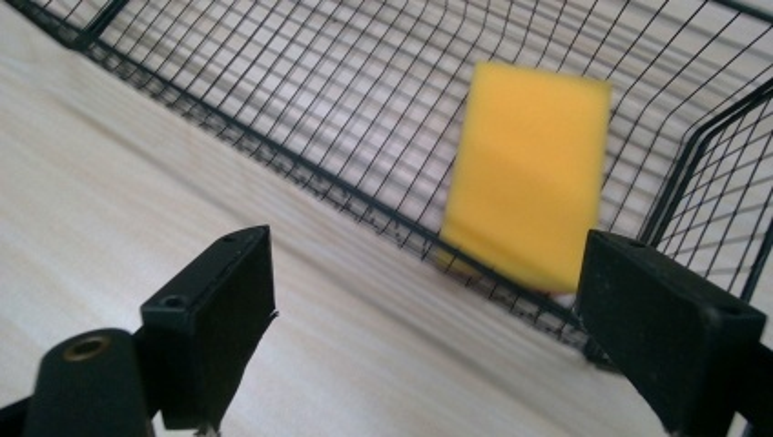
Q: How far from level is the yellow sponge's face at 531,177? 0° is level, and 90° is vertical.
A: 0°
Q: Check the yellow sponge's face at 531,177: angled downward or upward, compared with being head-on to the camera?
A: Up
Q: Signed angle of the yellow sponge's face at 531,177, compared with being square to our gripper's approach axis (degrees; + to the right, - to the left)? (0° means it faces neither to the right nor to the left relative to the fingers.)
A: -6
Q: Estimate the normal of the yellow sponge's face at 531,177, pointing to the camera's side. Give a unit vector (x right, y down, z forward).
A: [-0.08, -0.24, -0.97]
